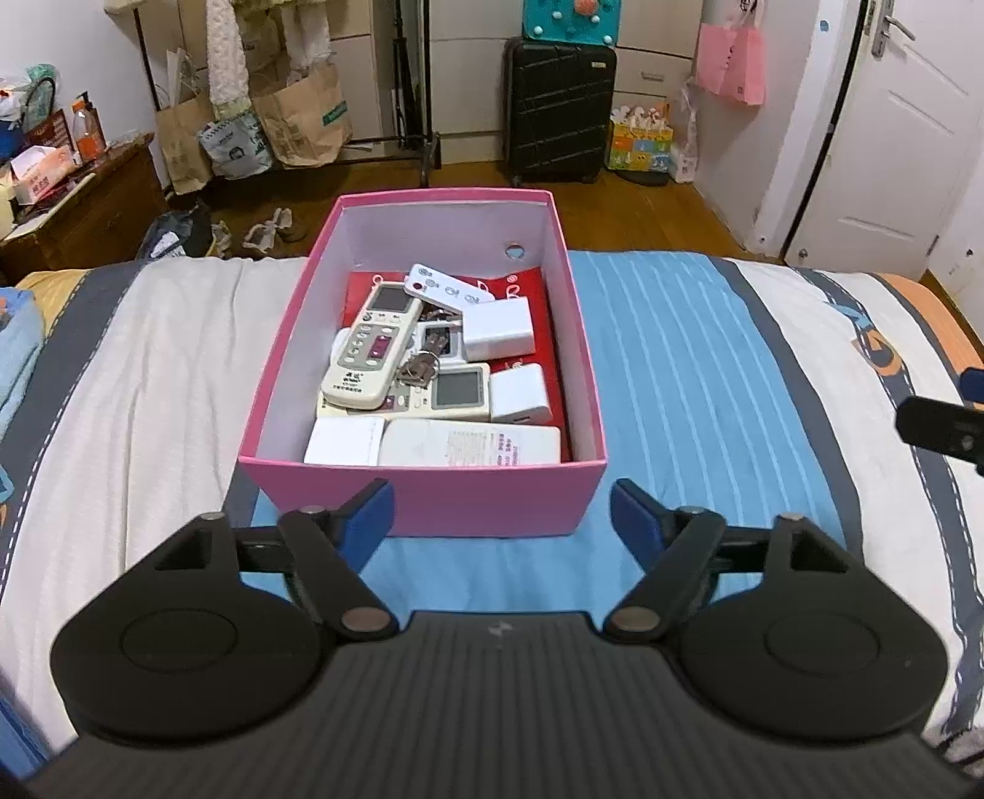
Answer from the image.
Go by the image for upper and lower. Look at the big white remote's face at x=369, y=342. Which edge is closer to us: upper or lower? The lower edge.
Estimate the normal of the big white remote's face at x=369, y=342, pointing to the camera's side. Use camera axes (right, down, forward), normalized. [0.01, -0.62, -0.78]
